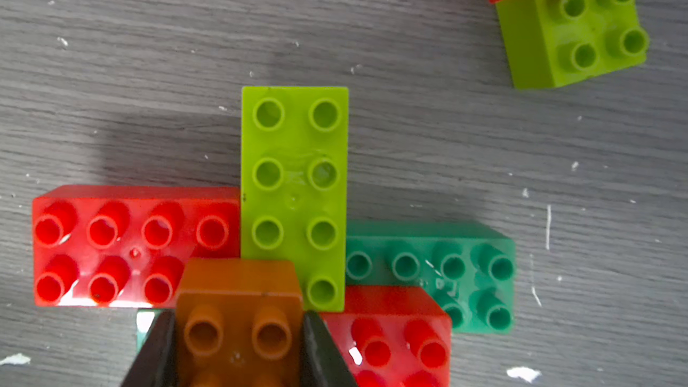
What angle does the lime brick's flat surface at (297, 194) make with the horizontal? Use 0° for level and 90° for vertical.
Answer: 2 deg
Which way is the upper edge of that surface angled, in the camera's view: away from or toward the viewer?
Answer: toward
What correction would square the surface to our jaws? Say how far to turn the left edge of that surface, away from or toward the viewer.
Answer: turn it toward the viewer by 1 deg
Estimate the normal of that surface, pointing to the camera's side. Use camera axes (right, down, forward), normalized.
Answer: x=0.25, y=0.20, z=-0.95
